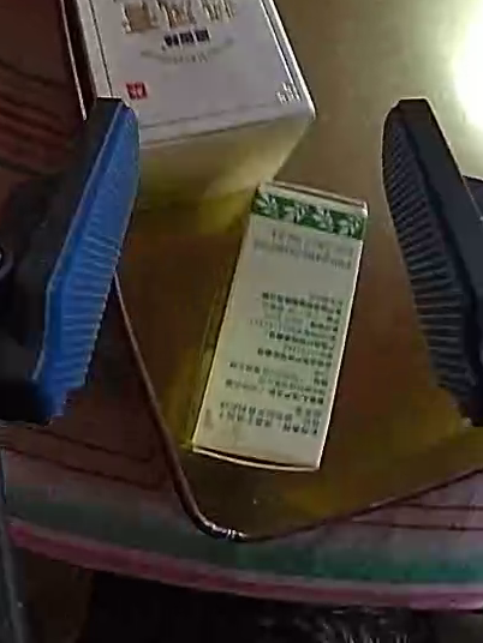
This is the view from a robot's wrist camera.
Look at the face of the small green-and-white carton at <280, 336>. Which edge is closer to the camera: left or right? the left edge
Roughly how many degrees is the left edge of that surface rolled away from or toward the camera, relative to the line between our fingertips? 12° toward the camera
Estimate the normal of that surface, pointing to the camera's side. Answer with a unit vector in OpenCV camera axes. [0.21, -0.12, -0.97]
